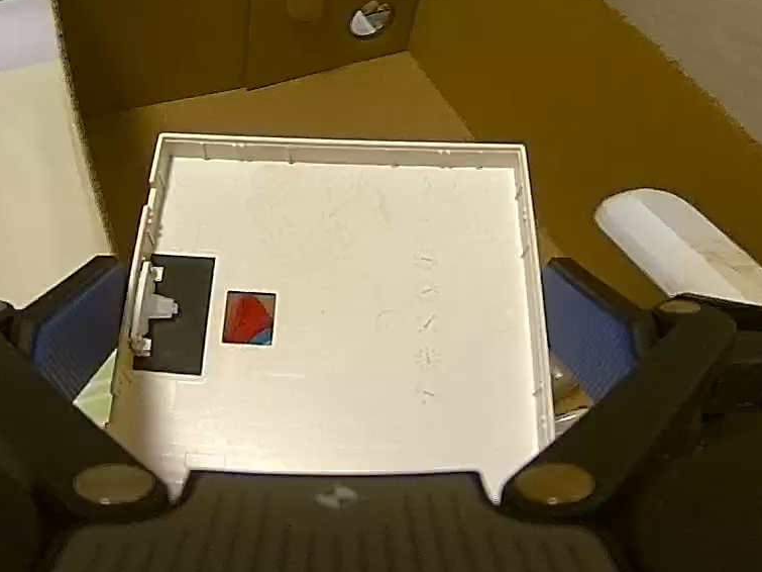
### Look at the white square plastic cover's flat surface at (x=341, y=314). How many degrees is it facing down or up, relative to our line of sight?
Up by 19°.

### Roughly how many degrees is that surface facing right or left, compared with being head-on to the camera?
Left by 3°.

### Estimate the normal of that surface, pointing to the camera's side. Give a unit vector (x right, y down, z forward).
(0.00, -0.36, -0.93)

